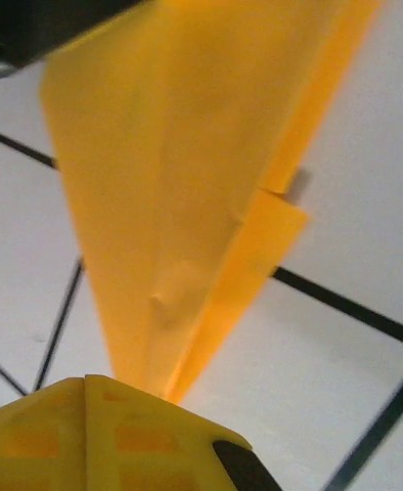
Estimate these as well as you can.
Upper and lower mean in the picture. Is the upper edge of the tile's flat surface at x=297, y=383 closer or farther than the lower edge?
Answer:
Closer
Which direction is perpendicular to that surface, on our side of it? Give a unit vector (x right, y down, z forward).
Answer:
[-0.36, 0.08, -0.93]
